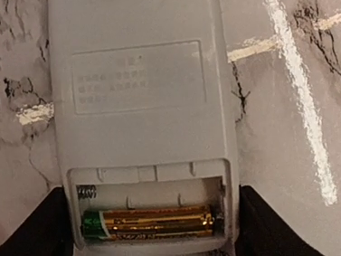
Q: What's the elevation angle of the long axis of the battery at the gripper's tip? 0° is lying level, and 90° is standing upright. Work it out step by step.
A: Ends: right (214, 220); left (82, 225)
Axis, left to right (right, down, forward): x=1.00, y=-0.08, z=-0.01
Up: x=0.00, y=0.12, z=-0.99
Result: 0°
